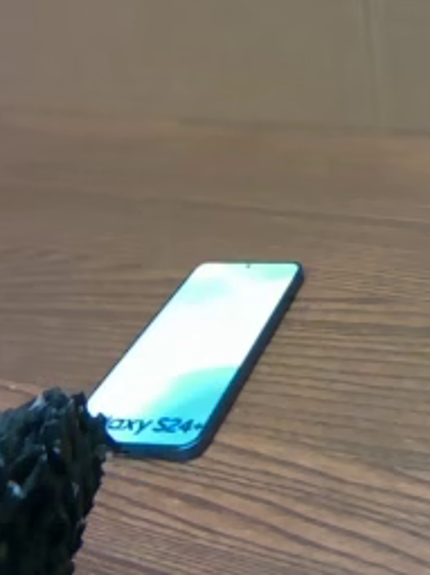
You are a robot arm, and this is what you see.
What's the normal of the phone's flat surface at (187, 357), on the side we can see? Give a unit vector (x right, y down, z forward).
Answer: x=-0.24, y=-0.83, z=-0.51
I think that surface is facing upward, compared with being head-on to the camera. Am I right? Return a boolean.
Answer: true
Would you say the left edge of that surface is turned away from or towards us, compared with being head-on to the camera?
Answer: away from us
